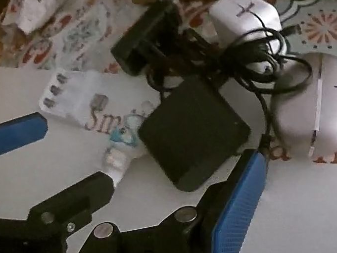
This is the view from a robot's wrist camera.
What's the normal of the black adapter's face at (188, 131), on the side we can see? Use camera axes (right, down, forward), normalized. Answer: (-0.41, -0.22, -0.88)
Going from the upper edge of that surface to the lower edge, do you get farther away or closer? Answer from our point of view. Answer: Closer.
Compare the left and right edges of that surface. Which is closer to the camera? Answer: The right edge.
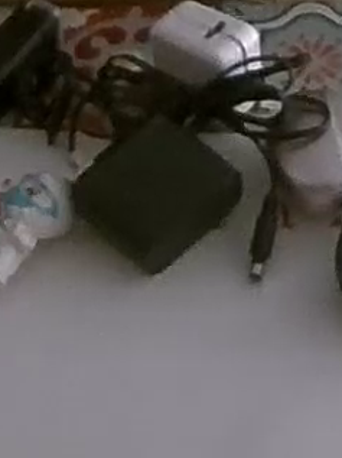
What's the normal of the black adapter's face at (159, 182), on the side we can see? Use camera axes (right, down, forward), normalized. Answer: (0.03, -0.39, -0.92)
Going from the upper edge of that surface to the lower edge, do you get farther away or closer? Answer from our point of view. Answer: Closer.
